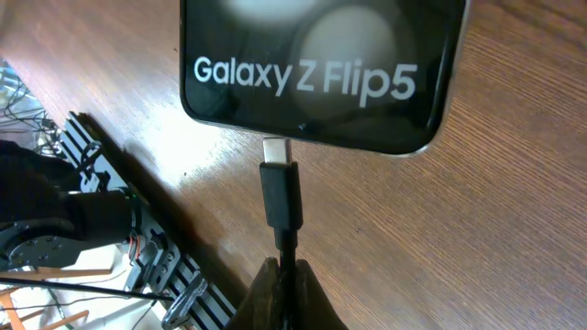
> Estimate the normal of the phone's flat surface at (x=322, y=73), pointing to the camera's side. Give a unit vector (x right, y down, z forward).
x=-0.38, y=0.17, z=-0.91
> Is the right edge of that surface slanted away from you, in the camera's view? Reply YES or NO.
NO
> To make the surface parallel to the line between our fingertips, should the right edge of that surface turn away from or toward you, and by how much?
turn it 23 degrees away from me
